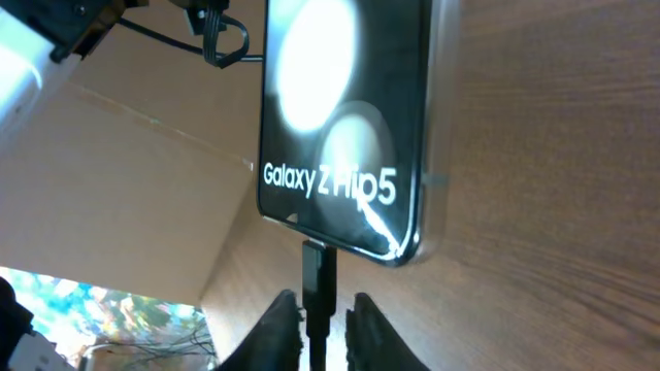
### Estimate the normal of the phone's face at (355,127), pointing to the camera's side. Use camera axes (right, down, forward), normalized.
(-0.77, -0.03, -0.63)

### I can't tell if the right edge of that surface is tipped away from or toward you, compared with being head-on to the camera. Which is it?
Toward.

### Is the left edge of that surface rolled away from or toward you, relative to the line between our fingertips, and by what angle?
51 deg away.

